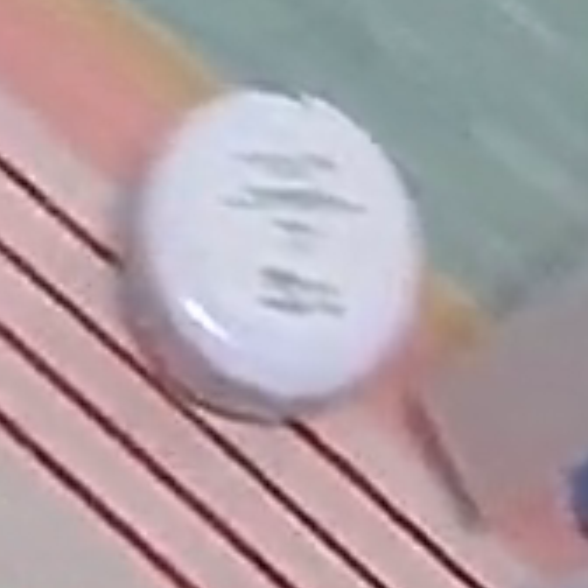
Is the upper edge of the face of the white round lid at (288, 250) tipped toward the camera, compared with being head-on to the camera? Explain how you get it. Normal (right, down, forward): x=0.45, y=-0.33, z=-0.83
Result: no
